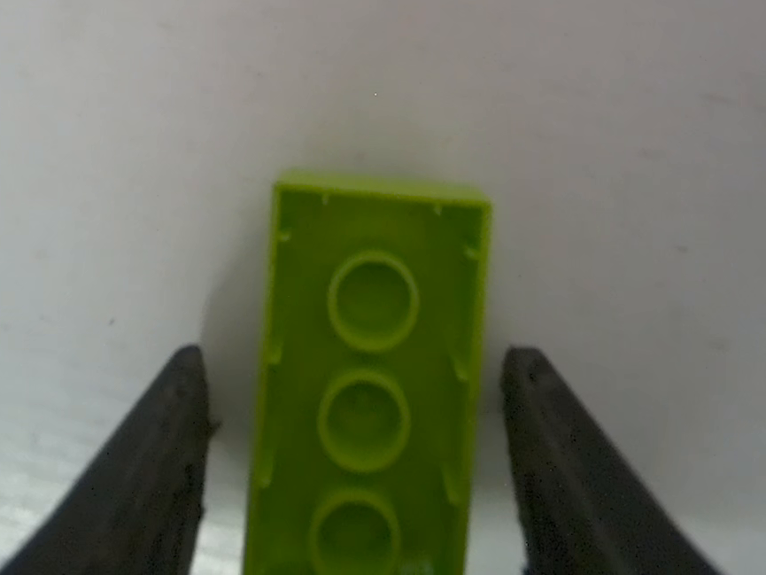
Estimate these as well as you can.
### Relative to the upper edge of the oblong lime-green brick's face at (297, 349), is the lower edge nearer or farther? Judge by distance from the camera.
farther

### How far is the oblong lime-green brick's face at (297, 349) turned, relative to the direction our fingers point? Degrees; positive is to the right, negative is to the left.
1

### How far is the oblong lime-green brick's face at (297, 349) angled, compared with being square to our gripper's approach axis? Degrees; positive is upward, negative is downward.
28

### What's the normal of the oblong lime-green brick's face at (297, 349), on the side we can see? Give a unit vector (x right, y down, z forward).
[0.08, 0.34, -0.94]

